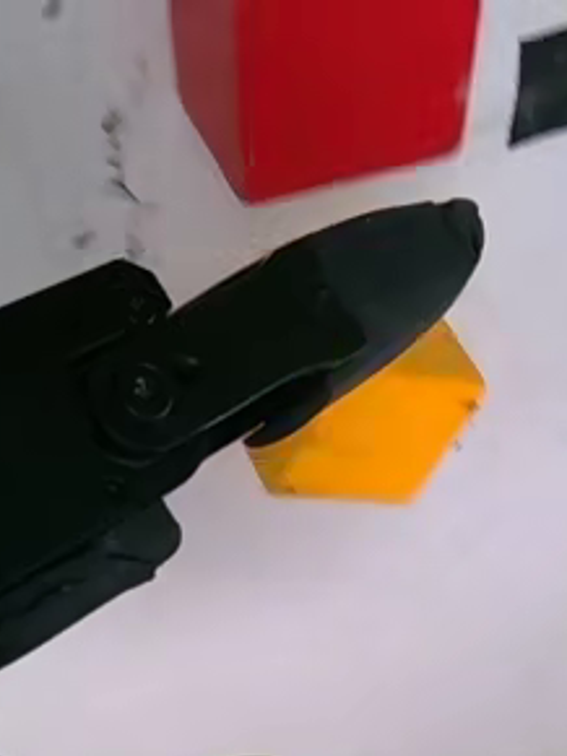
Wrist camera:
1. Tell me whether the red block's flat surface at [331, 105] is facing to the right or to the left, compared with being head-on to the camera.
right
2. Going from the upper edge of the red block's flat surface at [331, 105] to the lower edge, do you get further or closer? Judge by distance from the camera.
further
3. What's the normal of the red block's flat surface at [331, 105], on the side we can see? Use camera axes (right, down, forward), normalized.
x=0.33, y=0.66, z=-0.67
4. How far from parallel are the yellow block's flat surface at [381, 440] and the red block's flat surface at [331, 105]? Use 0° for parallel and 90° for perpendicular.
2 degrees
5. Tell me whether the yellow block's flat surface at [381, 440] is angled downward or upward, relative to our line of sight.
down
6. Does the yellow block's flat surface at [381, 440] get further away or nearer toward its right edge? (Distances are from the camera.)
further away
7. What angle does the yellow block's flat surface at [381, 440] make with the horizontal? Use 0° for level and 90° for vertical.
2 degrees
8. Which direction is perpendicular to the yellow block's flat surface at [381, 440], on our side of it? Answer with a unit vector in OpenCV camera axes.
x=0.34, y=0.68, z=-0.65
